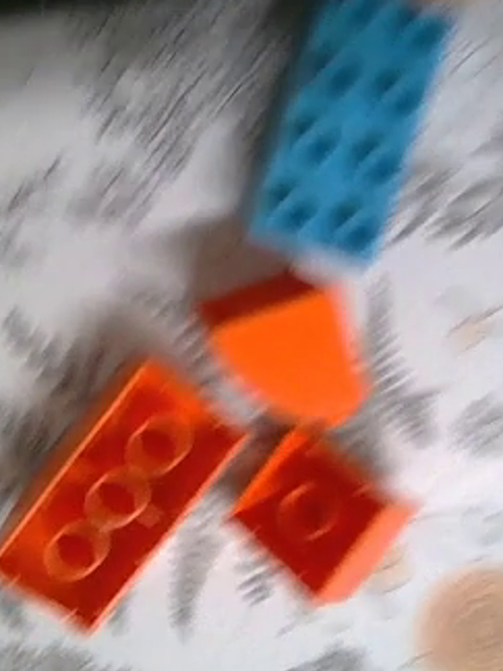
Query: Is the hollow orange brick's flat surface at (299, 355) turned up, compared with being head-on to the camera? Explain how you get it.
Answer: Normal (right, down, forward): (0.22, 0.25, -0.94)
Result: no
